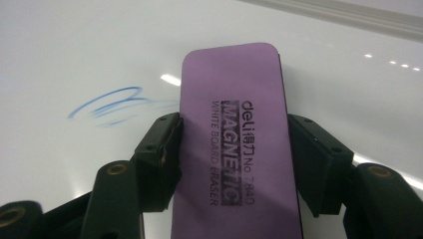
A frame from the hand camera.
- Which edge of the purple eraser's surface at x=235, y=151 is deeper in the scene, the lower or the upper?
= the upper edge
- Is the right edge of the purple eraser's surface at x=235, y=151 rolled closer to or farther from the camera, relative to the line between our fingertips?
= closer to the camera
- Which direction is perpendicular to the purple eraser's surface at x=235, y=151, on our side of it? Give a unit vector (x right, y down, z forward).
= [-0.16, -0.33, -0.93]
